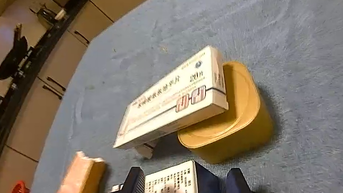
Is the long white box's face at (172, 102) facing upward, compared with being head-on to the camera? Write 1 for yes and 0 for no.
1
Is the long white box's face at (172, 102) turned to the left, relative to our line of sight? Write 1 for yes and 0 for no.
1
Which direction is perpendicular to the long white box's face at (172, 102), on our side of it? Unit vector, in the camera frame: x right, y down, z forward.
(-0.75, -0.46, -0.48)
